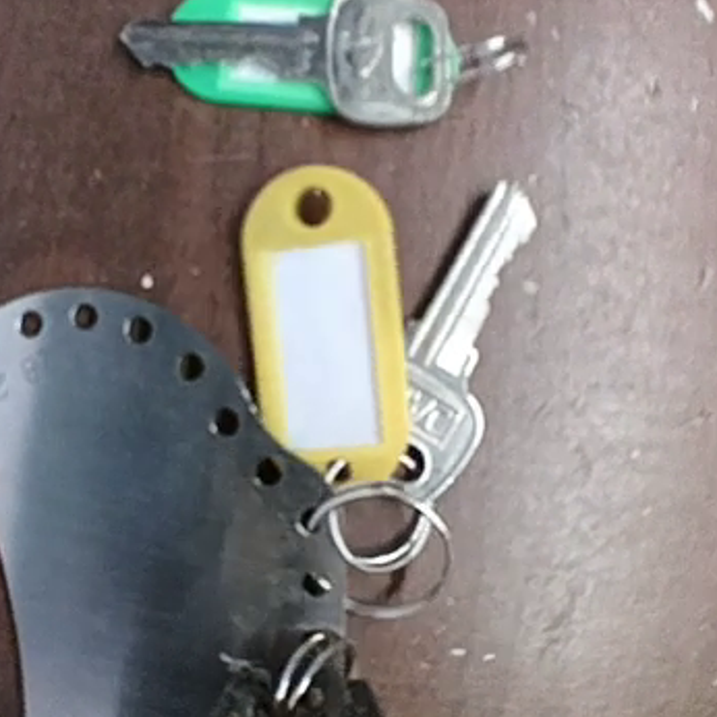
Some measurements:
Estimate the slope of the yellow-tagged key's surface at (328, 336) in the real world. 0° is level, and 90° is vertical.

6°

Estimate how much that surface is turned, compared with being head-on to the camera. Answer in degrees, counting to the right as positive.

1

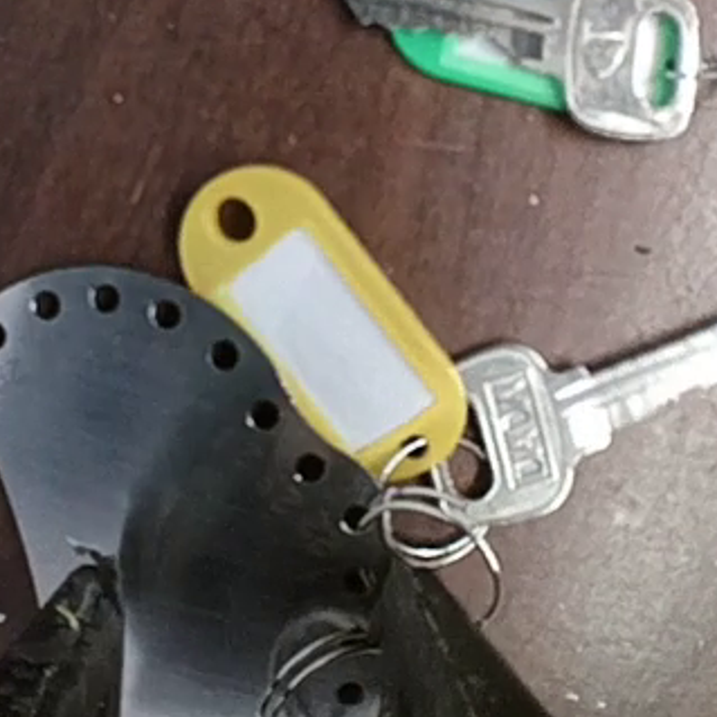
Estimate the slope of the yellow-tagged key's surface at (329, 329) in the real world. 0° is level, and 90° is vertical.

2°

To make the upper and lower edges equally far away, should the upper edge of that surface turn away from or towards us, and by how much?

Turn it away from us by 6°

